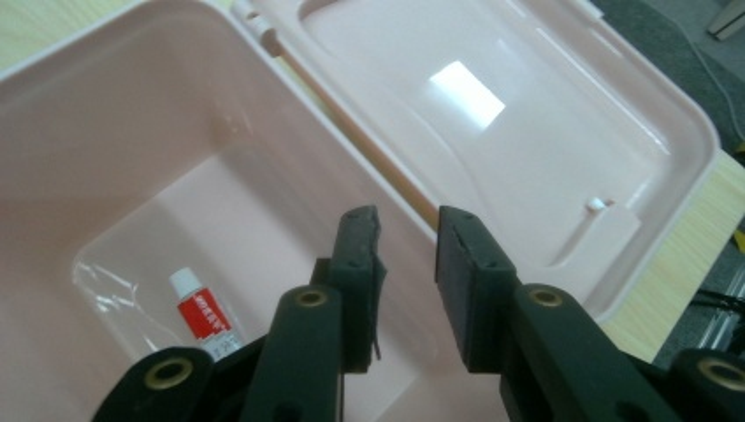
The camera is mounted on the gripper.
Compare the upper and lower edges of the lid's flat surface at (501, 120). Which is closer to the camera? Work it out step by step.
Normal (right, down, forward): (0.14, -0.29, -0.95)
Result: lower
